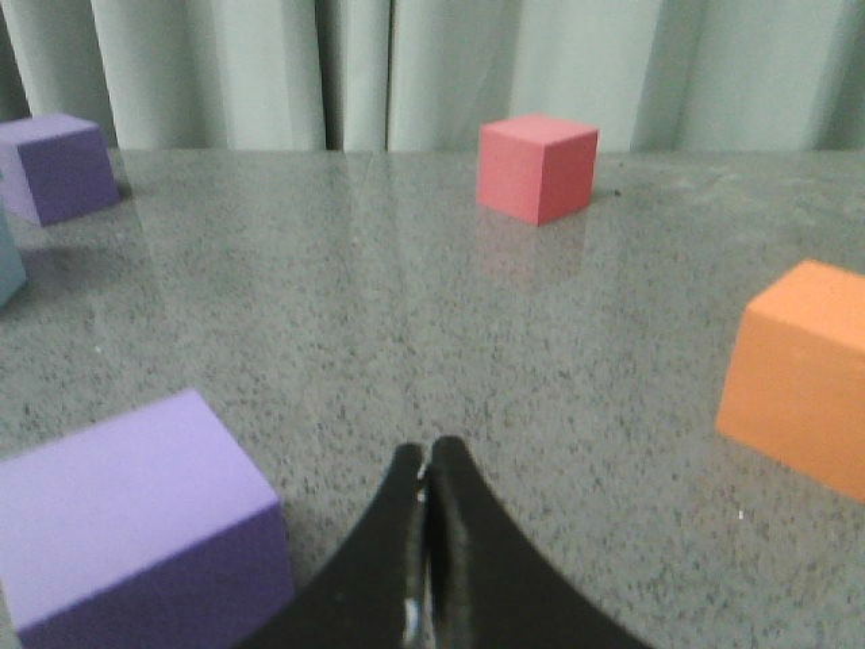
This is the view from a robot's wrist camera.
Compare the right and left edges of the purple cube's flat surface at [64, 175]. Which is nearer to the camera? Left.
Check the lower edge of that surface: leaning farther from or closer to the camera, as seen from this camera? Farther.
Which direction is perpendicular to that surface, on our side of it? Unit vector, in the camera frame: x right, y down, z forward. [0.81, 0.30, -0.51]
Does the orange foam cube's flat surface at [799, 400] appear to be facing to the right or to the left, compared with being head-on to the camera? Left.
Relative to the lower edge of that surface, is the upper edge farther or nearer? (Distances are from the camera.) Nearer.
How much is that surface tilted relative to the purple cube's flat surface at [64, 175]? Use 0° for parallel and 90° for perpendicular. 79 degrees.
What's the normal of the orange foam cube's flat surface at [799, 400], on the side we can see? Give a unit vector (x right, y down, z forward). [-0.73, 0.38, -0.57]
